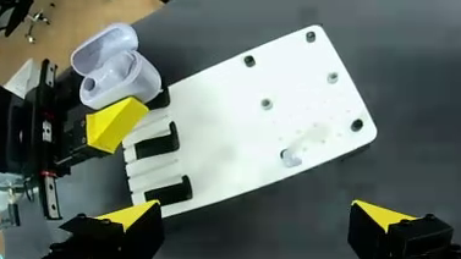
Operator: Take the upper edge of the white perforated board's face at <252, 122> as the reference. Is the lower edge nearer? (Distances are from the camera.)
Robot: yep
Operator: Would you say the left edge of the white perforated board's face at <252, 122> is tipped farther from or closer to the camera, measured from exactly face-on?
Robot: farther
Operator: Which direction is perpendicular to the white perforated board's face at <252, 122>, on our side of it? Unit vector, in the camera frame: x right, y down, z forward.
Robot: x=-0.30, y=-0.26, z=-0.92
